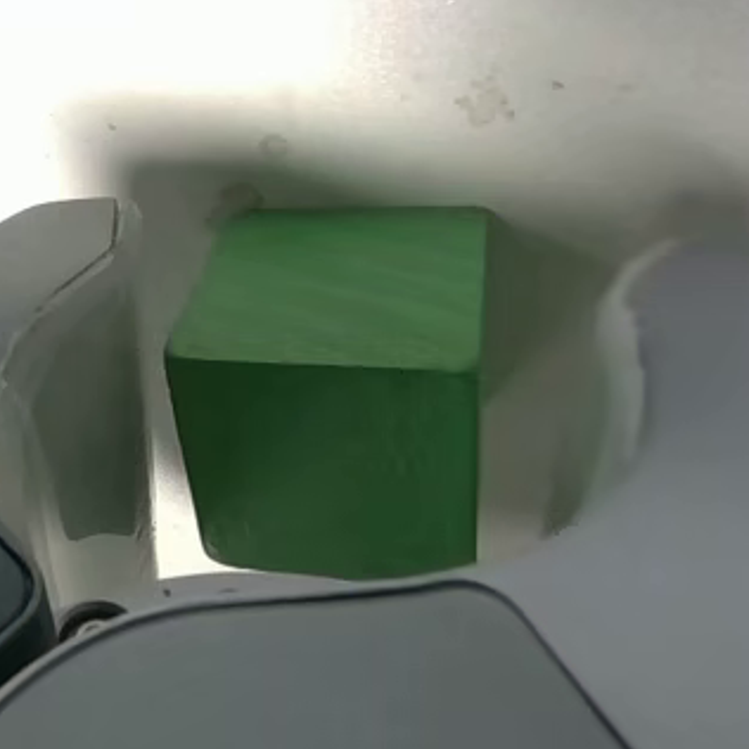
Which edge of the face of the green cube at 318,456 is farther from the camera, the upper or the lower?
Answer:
Lower.
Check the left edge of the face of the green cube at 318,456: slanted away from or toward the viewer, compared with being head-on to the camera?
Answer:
Away.
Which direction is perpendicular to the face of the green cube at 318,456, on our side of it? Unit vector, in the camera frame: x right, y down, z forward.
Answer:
(-0.12, 0.58, -0.80)
